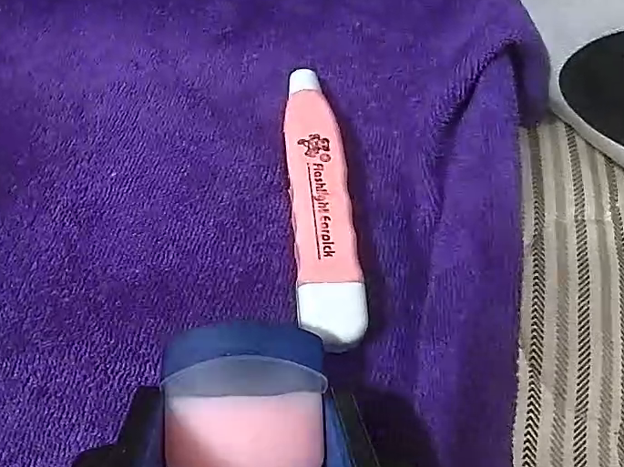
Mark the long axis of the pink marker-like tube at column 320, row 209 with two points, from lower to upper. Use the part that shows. column 336, row 350 and column 301, row 69
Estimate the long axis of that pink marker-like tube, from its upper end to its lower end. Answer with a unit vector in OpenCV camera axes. (0.09, 0.86, -0.50)
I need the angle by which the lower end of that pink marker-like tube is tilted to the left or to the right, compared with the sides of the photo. To the right by 7°
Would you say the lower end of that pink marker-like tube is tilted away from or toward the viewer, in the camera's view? Toward the viewer
